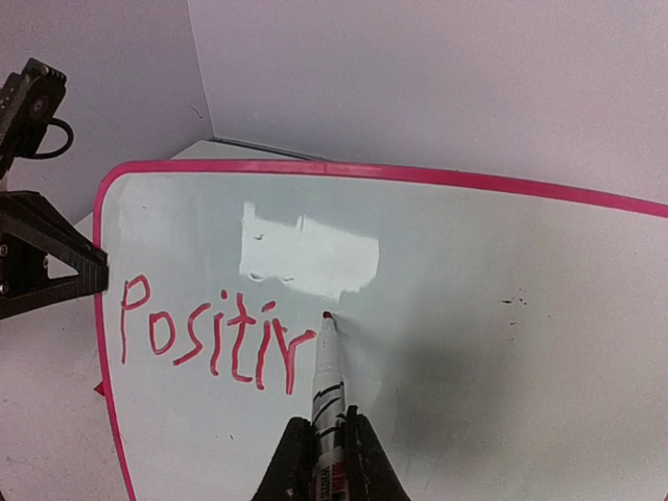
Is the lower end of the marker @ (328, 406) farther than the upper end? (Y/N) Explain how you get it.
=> Ends: lower (329, 500); upper (327, 312)
Axis, upper to lower (right, down, forward): [0.02, 0.30, -0.95]
Result: N
